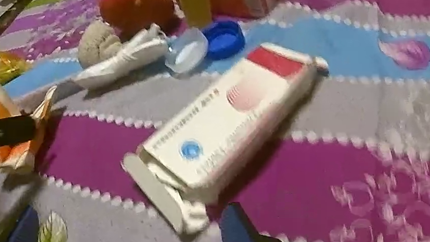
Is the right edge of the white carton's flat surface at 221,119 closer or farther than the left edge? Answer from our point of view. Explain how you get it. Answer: Normal (right, down, forward): (-0.21, -0.69, -0.70)
Result: closer
